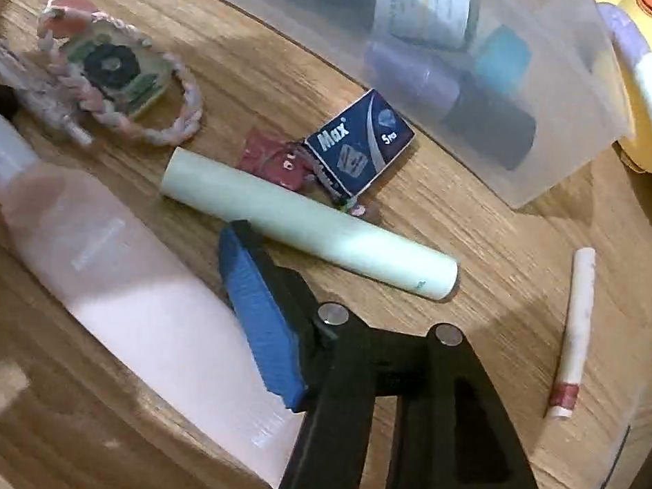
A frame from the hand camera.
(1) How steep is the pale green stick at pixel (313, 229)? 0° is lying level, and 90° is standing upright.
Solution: 1°
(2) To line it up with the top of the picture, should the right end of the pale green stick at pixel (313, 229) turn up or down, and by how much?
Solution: turn it 22° up
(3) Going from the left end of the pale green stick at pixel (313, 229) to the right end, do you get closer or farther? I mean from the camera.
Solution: farther
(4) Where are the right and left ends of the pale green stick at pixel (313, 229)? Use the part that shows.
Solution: (457, 287) and (166, 167)
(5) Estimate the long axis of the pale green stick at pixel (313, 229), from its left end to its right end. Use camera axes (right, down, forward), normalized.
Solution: (0.87, 0.36, 0.34)
